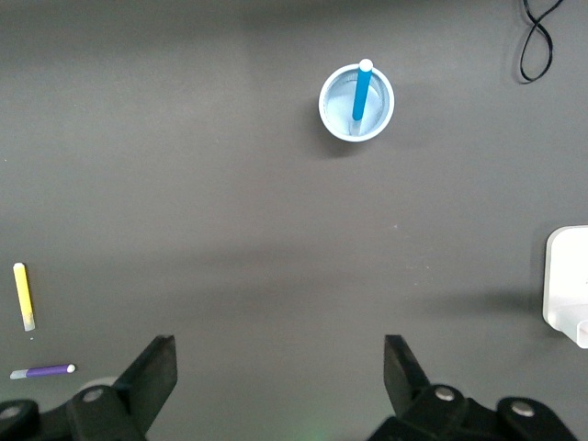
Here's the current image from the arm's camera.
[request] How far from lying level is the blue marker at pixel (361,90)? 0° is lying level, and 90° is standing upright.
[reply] 57°
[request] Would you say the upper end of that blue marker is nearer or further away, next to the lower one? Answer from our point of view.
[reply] Nearer
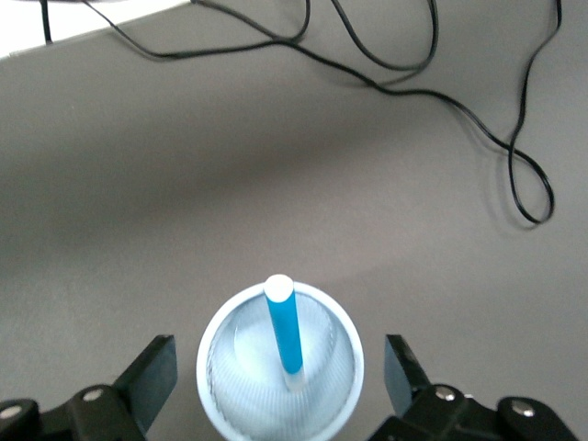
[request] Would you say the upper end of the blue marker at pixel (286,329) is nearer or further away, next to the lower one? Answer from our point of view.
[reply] Nearer
